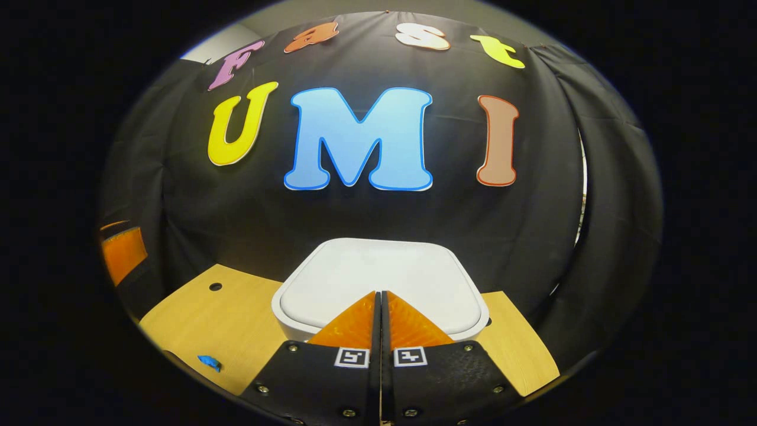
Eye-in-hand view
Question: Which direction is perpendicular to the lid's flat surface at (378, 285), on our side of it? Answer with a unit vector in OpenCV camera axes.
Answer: x=0.04, y=-0.95, z=-0.29

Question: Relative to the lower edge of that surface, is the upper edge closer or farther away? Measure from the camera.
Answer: Farther away

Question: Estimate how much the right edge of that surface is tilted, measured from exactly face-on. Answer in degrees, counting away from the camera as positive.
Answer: 4

